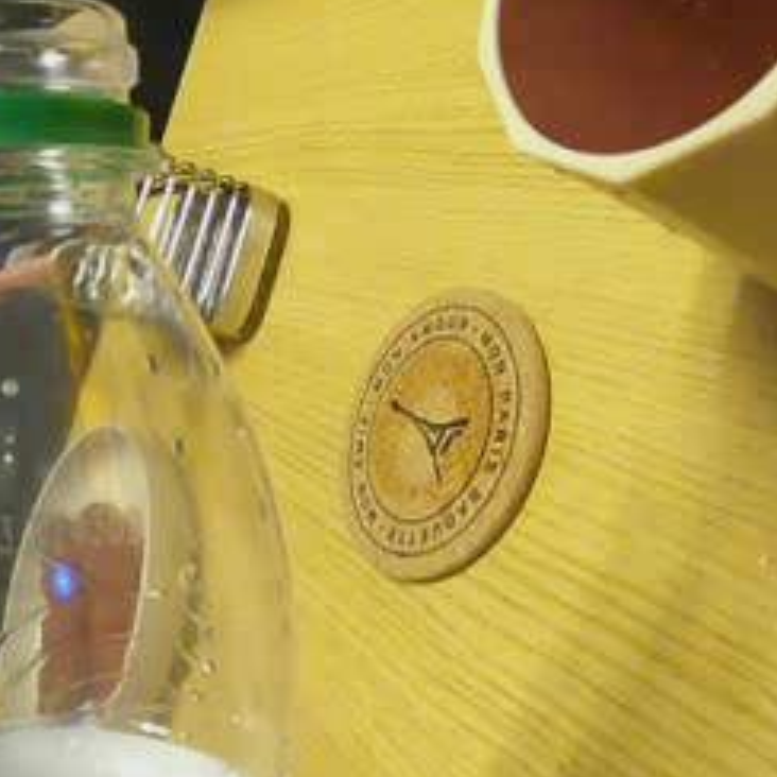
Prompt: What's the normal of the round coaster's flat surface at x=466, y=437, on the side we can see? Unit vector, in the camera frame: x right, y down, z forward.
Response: (-0.78, -0.34, -0.53)

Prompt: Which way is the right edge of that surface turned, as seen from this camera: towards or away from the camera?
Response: Towards.

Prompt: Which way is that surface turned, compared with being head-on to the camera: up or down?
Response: Up.

